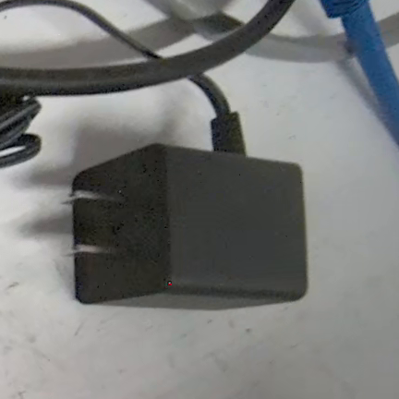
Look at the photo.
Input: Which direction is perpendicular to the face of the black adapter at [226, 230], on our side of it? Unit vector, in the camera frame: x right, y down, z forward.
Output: [0.80, -0.21, -0.56]
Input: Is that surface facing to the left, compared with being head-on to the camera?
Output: nope
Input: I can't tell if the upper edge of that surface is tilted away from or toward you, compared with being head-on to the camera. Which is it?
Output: away
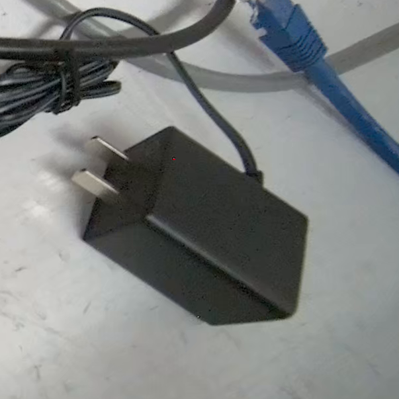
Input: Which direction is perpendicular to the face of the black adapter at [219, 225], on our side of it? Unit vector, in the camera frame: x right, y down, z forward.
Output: [0.74, -0.30, -0.60]
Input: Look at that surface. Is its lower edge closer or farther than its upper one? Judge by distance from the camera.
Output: closer
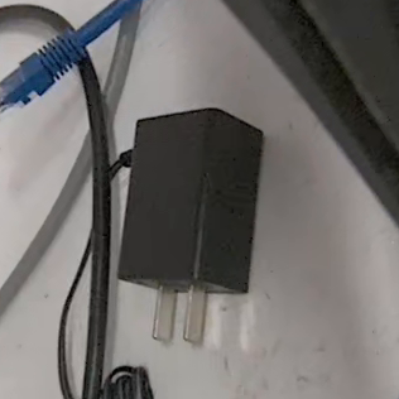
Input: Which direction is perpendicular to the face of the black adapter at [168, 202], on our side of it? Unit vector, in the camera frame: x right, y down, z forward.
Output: [-0.66, -0.21, -0.73]
